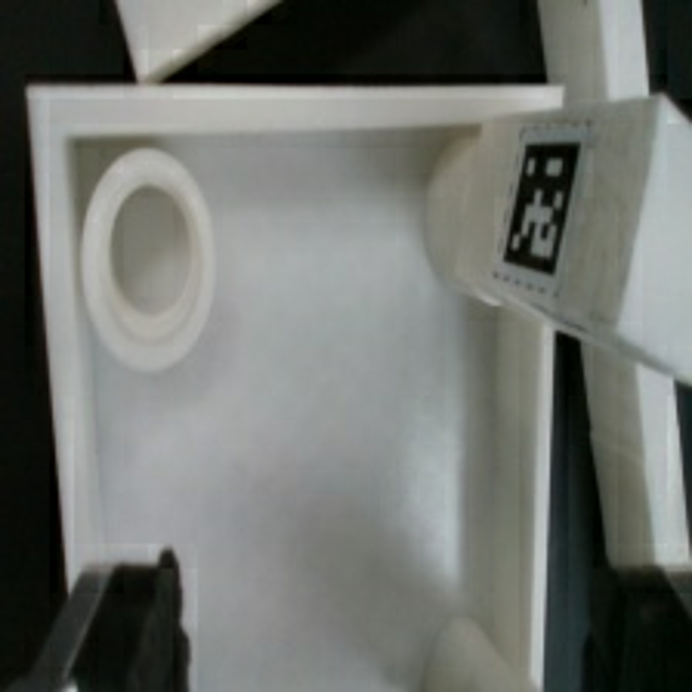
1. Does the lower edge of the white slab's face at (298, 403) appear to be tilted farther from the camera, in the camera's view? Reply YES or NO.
YES
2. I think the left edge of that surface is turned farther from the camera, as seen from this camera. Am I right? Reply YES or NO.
NO
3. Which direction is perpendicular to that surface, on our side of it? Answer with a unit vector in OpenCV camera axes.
x=0.36, y=0.20, z=-0.91
